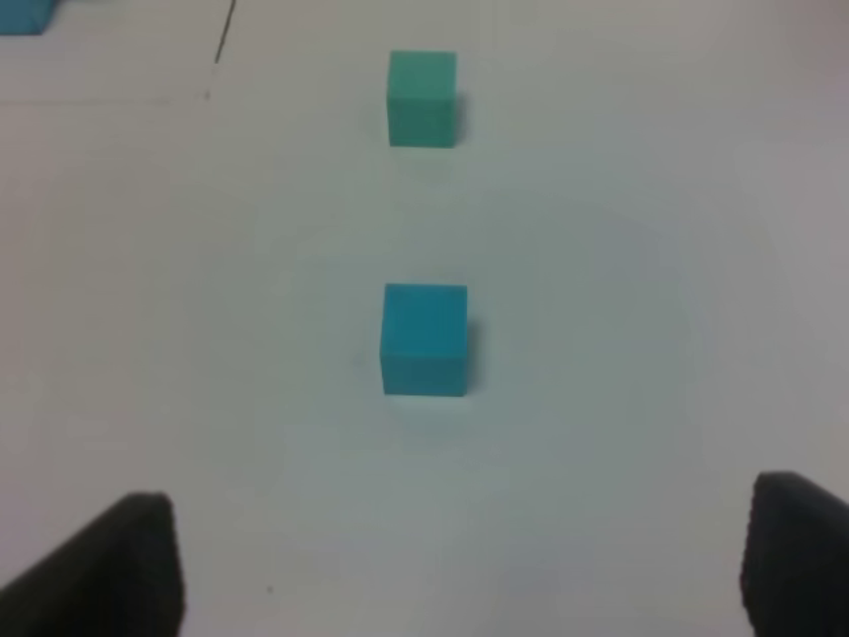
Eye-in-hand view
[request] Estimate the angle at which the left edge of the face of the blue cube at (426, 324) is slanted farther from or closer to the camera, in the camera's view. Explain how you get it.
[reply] Normal (right, down, forward): (0.02, -0.55, -0.83)
Result: 1 degree closer
